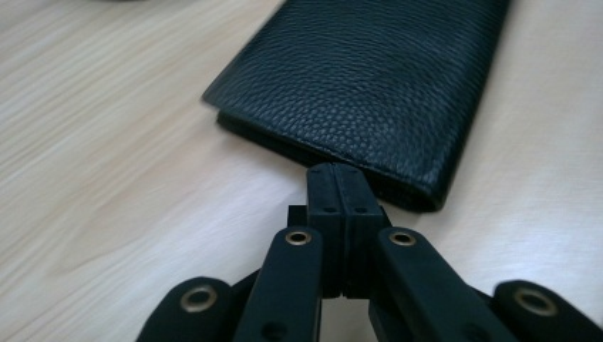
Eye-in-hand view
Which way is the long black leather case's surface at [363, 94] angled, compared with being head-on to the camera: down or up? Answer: Up
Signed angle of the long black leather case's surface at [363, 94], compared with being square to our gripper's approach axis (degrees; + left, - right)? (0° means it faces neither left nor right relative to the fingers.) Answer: 6
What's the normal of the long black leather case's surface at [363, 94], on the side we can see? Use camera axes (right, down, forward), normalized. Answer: (-0.08, -0.47, -0.88)
